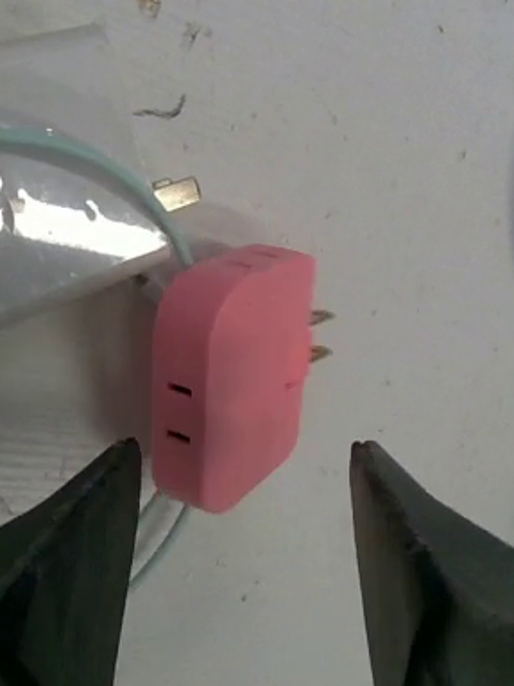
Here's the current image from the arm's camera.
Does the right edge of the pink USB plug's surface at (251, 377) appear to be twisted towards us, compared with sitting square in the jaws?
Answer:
Nope
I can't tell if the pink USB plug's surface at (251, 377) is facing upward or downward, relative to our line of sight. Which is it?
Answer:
Down
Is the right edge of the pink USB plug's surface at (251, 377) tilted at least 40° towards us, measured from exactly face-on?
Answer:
Nope
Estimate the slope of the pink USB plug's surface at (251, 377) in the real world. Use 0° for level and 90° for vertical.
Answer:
21°
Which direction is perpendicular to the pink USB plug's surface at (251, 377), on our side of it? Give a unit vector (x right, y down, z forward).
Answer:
[0.81, 0.24, -0.53]
